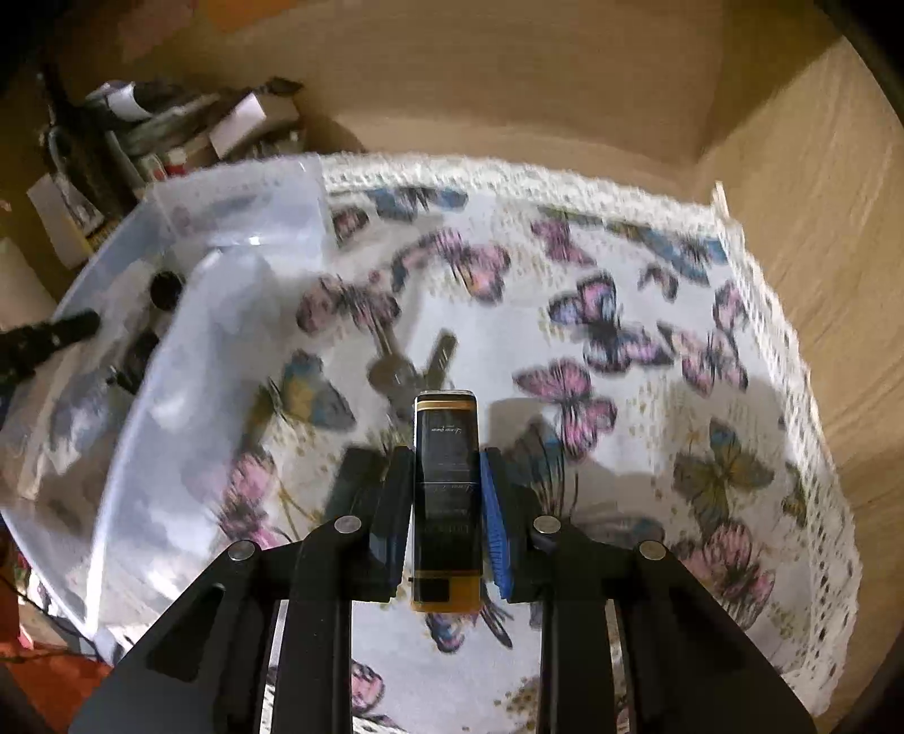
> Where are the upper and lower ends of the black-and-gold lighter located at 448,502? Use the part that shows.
448,390 and 448,613
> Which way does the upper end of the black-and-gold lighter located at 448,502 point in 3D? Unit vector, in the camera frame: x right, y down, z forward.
x=-0.01, y=-0.89, z=0.46
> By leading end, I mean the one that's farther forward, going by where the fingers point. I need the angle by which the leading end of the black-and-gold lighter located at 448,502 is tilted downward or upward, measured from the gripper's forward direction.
49 degrees up.
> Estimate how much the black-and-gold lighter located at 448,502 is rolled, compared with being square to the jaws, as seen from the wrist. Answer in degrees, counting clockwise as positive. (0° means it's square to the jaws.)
0
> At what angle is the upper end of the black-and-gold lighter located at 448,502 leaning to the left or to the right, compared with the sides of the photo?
0 degrees.
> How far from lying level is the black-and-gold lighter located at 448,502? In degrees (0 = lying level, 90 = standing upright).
5 degrees.
